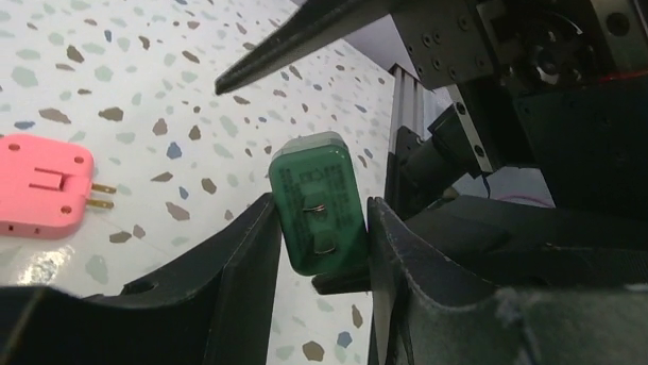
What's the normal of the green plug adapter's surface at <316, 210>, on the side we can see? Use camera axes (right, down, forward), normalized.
(-0.01, 0.21, -0.98)
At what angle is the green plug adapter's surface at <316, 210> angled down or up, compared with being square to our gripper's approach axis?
42 degrees up
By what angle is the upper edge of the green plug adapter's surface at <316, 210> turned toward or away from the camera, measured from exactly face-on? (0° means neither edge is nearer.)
16 degrees toward
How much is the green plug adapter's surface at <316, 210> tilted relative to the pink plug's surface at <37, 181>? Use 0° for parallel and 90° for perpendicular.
61 degrees
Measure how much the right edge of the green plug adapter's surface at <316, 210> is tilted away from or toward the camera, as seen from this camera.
2 degrees toward
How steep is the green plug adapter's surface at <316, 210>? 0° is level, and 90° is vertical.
61 degrees
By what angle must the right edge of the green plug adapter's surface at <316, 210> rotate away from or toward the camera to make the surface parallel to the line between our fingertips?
turn it 1 degree toward the camera
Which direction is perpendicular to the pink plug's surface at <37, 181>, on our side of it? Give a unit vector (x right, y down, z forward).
(0.55, -0.55, -0.62)
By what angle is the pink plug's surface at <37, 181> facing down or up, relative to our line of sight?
34 degrees up
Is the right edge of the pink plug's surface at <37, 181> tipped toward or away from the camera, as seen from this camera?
away
